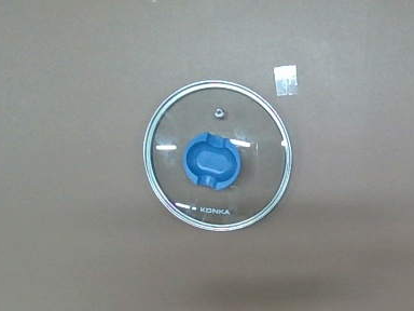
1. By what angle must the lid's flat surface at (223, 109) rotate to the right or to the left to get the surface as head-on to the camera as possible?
Turn it to the right by 6 degrees
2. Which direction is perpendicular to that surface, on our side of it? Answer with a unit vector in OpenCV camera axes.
[-0.15, 0.07, -0.99]
